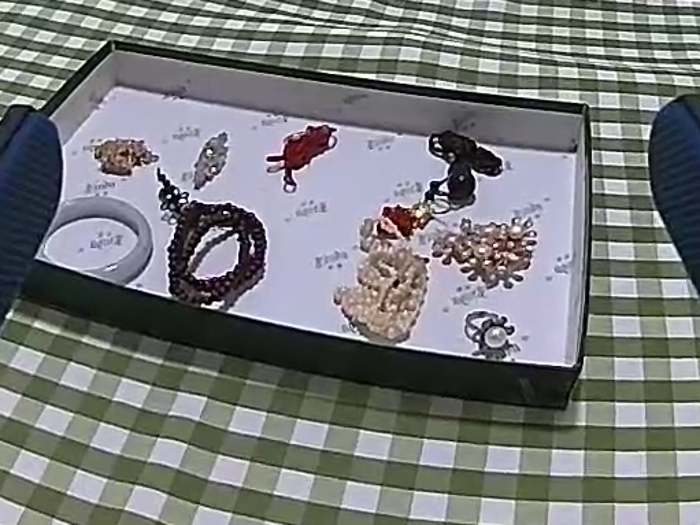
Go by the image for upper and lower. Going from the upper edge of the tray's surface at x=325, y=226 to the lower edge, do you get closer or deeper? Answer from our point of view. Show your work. Normal (right, down, forward): [0.00, -0.69, -0.72]
Result: closer
